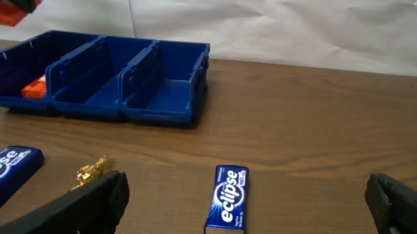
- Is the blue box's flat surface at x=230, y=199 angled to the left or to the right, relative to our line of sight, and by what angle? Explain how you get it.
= Normal (right, down, forward): x=0.06, y=-0.78, z=-0.62
Result: Right by 8°
